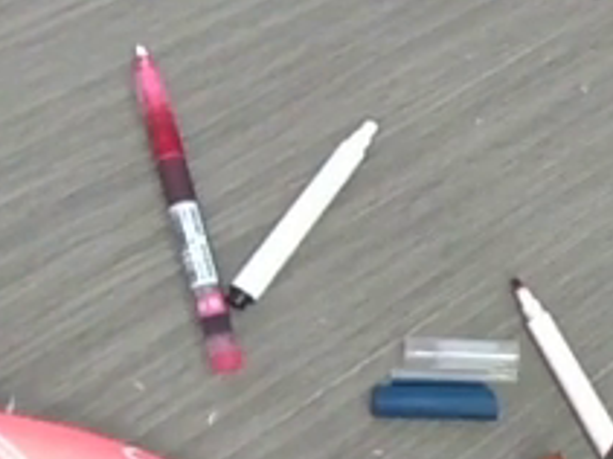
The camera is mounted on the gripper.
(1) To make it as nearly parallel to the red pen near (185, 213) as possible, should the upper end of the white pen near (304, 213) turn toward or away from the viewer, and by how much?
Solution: Turn it away from the viewer by 3°
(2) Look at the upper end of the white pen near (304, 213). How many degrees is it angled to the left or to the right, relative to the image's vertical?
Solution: Right by 38°
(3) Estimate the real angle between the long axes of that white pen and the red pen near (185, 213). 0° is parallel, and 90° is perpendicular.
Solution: 49°
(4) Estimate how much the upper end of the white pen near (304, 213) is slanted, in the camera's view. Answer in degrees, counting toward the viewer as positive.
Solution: -18
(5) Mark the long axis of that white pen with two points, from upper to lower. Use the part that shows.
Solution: (374, 122) and (233, 305)
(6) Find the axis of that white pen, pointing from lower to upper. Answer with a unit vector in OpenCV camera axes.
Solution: (0.56, -0.77, 0.30)
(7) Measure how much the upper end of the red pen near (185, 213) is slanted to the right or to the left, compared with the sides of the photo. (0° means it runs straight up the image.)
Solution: Left by 16°
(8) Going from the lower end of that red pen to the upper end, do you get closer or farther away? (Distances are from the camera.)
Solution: Farther away
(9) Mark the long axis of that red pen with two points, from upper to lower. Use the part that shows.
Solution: (139, 47) and (229, 372)
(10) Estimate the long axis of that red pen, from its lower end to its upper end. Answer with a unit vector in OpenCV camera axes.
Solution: (-0.25, -0.90, 0.35)
